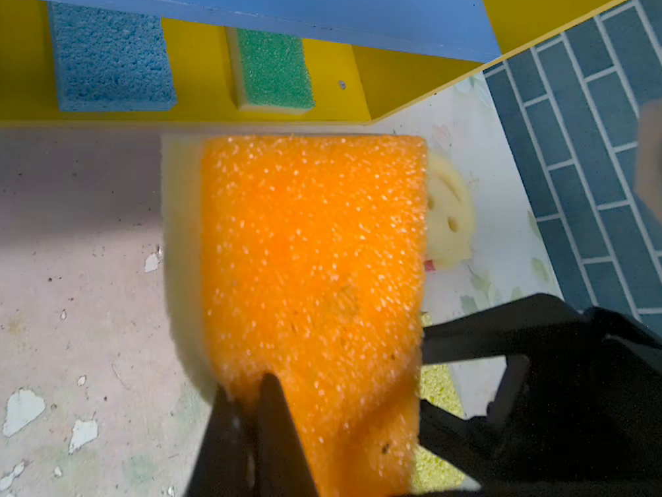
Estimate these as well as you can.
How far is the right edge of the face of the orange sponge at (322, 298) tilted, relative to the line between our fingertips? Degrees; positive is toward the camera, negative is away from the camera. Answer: -20
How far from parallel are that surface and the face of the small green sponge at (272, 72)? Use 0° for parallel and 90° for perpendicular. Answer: 21°
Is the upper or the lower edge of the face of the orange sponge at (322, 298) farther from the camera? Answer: the lower edge
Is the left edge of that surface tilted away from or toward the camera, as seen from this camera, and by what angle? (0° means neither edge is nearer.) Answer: 31° toward the camera
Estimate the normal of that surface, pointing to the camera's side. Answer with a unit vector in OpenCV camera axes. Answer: (0.51, 0.21, -0.83)
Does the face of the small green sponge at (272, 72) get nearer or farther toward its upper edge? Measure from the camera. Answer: farther
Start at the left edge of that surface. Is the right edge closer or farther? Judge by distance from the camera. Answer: farther
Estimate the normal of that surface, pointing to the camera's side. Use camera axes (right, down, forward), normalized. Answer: (0.65, -0.11, -0.75)
